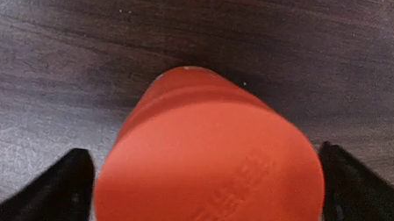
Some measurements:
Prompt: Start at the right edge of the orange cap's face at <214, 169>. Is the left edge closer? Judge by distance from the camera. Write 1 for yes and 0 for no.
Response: 1

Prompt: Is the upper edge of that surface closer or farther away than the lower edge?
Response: Closer

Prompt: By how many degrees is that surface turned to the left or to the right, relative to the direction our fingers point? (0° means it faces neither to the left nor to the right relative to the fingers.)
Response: 10 deg to the right

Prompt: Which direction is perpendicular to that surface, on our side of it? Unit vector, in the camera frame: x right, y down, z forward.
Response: x=0.11, y=0.17, z=-0.98

